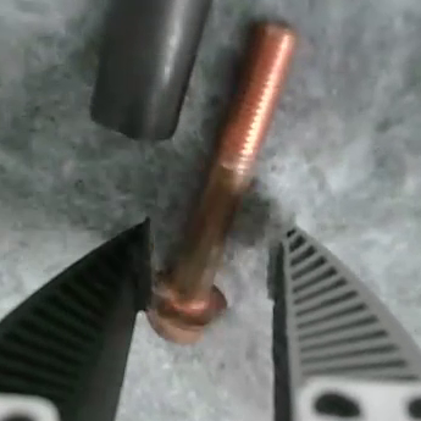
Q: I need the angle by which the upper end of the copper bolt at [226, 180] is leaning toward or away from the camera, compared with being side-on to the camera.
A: toward the camera by 25°
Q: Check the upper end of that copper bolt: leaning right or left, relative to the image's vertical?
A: right
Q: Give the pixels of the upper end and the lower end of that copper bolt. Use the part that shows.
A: [280, 23] and [172, 340]
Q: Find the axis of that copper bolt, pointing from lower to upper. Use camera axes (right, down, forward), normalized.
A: [0.29, -0.85, -0.44]
